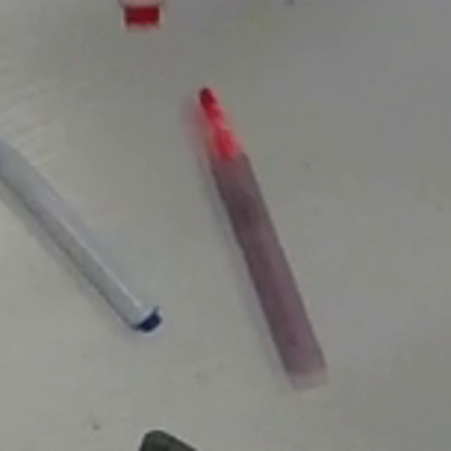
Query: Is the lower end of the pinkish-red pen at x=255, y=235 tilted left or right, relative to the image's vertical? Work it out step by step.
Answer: Ends: lower x=311, y=382; upper x=200, y=91
Result: right
